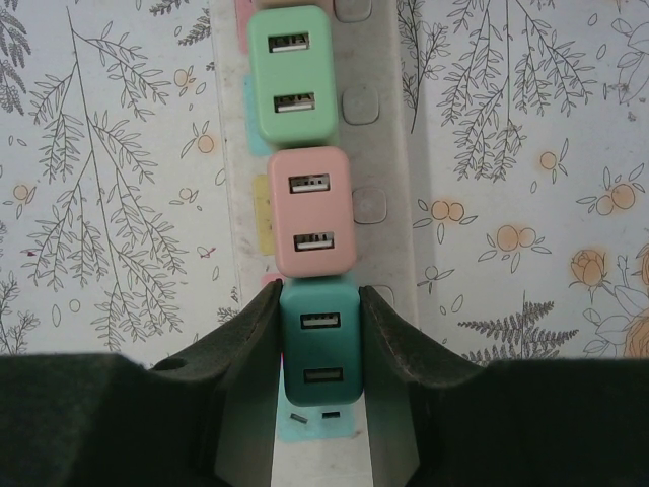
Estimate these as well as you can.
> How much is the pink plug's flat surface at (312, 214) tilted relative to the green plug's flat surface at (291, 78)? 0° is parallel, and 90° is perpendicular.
5°
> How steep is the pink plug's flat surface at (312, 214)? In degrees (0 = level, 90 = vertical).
4°
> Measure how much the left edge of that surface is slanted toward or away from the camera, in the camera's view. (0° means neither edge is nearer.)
1° toward
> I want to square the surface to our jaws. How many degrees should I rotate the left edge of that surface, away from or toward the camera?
turn it 4° away from the camera
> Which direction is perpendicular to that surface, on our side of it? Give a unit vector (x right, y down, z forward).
[0.05, 0.08, -1.00]
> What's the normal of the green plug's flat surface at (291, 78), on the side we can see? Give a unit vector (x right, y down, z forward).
[-0.04, 0.09, -0.99]
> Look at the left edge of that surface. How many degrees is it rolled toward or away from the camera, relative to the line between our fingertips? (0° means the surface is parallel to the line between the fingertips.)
2° away
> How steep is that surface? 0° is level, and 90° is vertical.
2°
